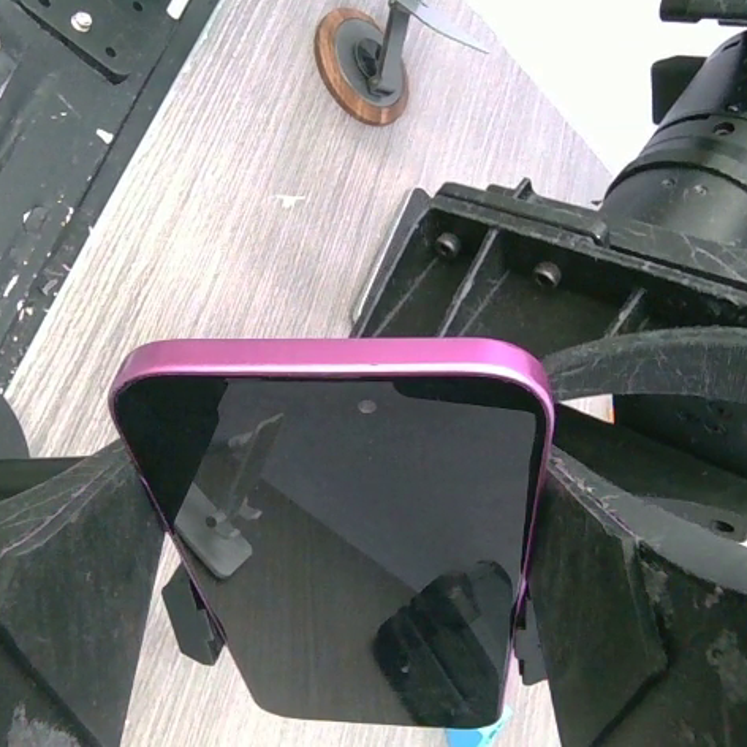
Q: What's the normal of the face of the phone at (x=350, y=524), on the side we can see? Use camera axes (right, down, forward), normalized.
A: [-0.04, 0.65, -0.76]
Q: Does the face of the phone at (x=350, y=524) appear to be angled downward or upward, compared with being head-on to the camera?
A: downward
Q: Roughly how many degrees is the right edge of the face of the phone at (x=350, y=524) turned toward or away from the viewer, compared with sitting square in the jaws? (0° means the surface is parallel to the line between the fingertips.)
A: 3 deg toward the viewer
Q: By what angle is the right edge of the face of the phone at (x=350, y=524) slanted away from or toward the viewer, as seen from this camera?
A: 6 deg toward the viewer
